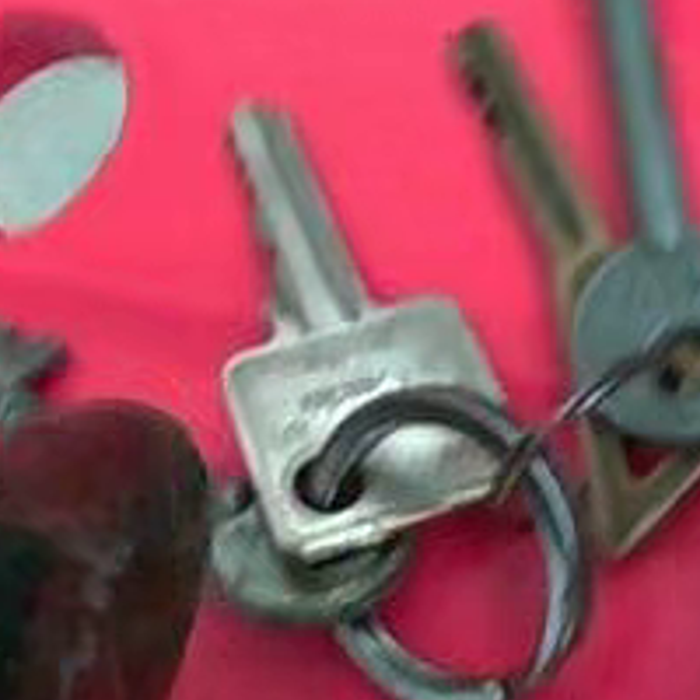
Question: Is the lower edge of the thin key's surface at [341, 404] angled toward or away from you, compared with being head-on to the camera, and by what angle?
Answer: 32° toward.

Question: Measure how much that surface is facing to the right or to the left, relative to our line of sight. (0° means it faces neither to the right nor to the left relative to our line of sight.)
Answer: 11° left.

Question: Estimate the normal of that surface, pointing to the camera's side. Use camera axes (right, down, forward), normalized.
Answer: (-0.16, -0.55, -0.82)

